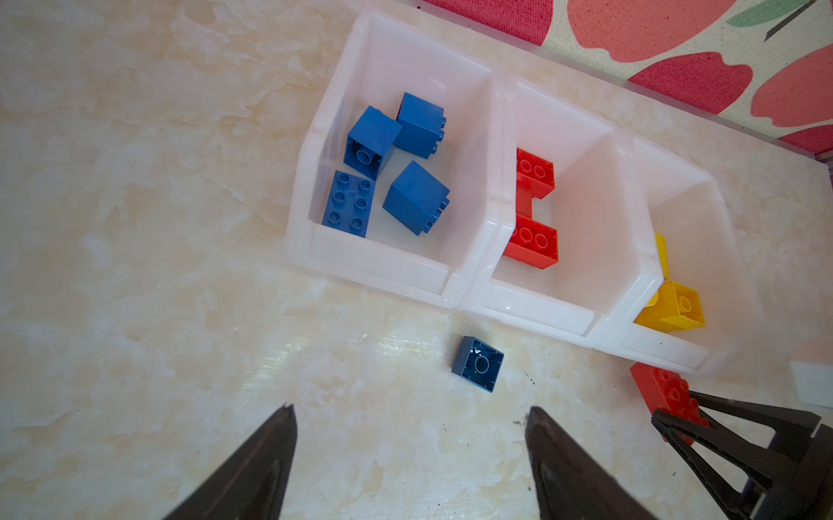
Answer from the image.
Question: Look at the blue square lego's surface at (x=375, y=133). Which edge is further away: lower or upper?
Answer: The upper edge

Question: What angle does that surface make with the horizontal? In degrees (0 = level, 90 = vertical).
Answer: 4 degrees

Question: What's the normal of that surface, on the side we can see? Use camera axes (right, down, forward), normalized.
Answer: (0.34, -0.20, -0.92)

